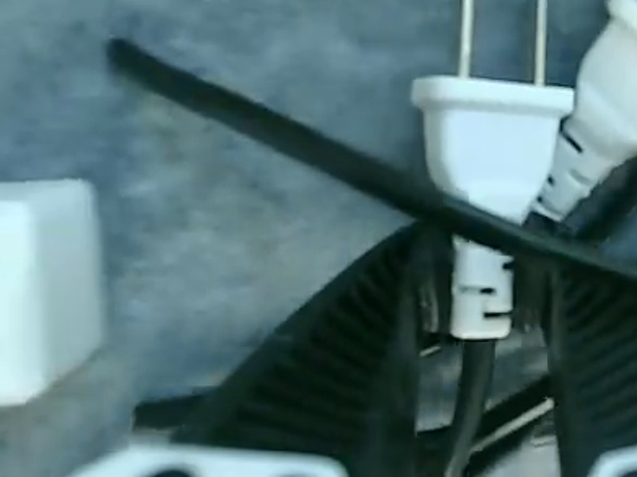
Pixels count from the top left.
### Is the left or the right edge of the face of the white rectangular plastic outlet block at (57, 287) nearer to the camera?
Left

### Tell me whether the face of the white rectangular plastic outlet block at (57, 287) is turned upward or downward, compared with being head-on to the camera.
Down

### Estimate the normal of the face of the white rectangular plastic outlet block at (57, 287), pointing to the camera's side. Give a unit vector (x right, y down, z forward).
x=0.75, y=0.17, z=-0.64

